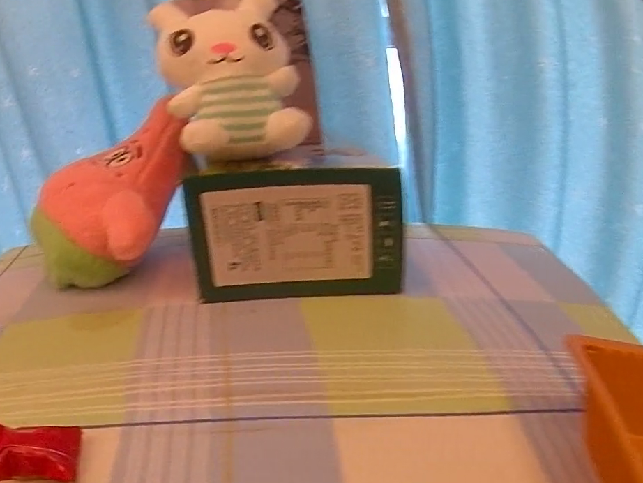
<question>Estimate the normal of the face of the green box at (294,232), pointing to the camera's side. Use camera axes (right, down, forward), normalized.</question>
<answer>[0.17, 0.29, -0.94]</answer>
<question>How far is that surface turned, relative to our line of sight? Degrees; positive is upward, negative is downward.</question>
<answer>-16</answer>
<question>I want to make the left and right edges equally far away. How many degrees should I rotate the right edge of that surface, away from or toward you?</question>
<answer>turn it toward me by 8°</answer>
